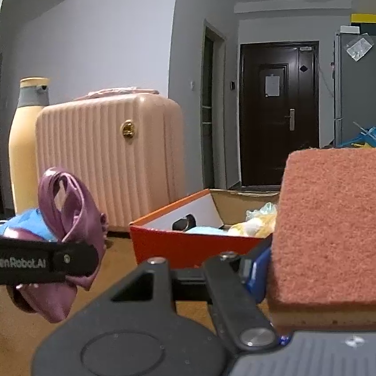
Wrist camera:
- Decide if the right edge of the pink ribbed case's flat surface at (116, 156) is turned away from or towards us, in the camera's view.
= Towards
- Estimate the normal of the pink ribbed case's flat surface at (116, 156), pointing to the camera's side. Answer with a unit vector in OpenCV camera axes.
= x=-0.36, y=0.18, z=-0.92
